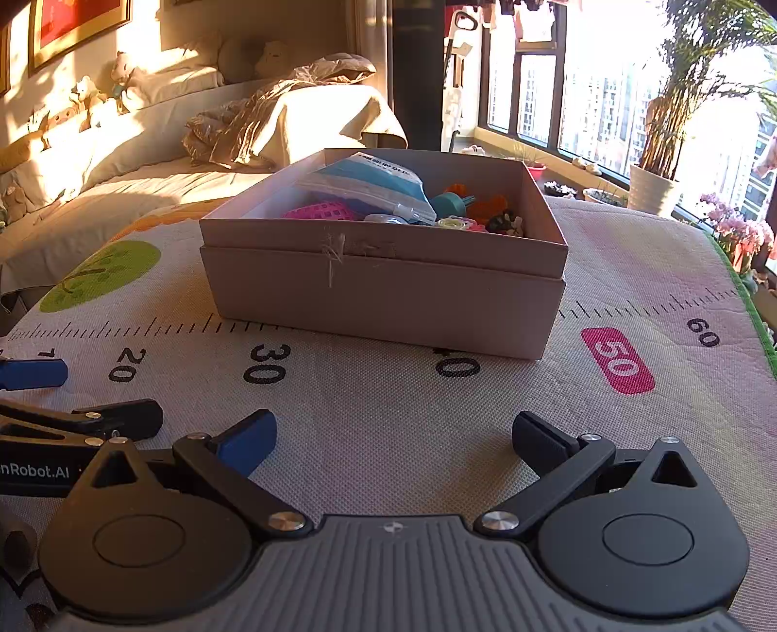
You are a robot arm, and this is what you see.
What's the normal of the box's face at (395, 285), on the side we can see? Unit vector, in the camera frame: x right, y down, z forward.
[-0.21, 0.58, -0.79]

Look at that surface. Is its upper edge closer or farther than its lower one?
Closer.

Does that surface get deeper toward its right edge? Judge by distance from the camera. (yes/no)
No.

